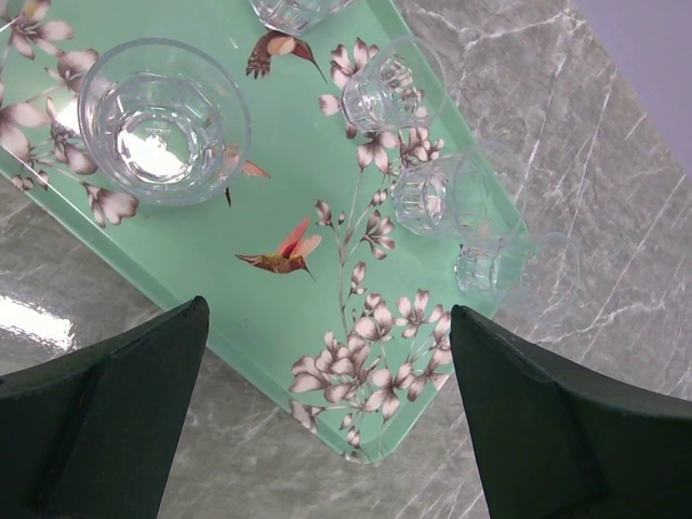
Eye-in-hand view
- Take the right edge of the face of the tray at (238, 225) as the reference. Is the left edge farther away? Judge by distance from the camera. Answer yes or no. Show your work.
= Normal (right, down, forward): (0.48, 0.10, -0.87)
Result: no
